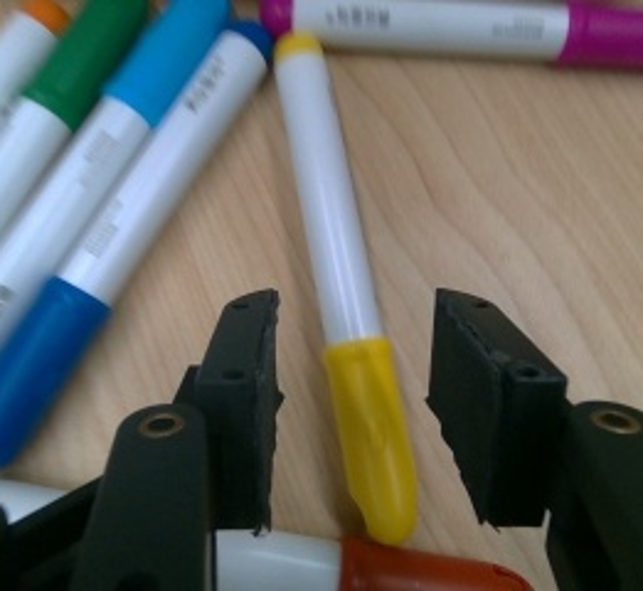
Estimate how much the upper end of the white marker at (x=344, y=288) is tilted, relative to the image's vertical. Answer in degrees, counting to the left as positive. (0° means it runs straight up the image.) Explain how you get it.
Ends: upper (x=291, y=34); lower (x=396, y=543)
Result: 12

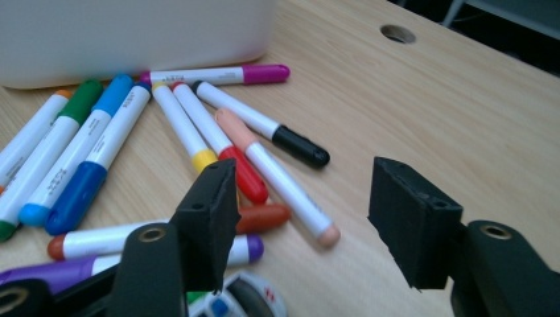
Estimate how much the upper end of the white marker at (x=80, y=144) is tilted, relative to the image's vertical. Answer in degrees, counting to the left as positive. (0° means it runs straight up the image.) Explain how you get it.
Ends: upper (x=127, y=75); lower (x=25, y=224)
Result: -34

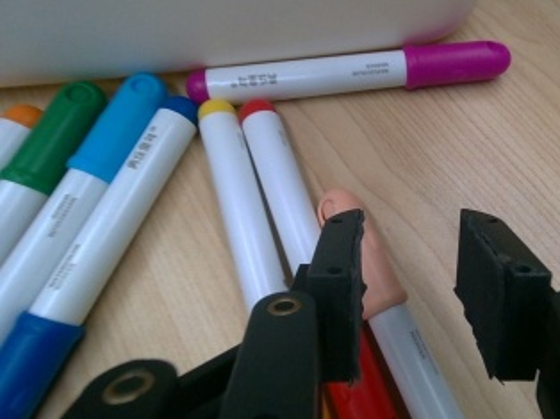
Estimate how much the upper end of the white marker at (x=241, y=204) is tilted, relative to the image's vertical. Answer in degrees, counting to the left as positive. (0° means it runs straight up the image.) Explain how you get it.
Ends: upper (x=212, y=100); lower (x=268, y=303)
Result: 15

